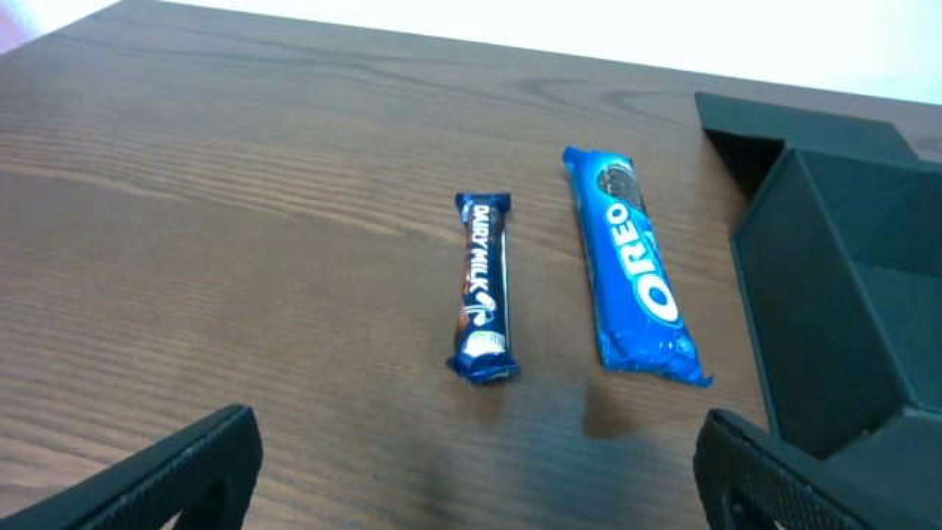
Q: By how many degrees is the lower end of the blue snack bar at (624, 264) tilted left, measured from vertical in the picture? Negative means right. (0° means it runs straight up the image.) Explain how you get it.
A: Ends: lower (656, 395); upper (592, 139)
Result: -14
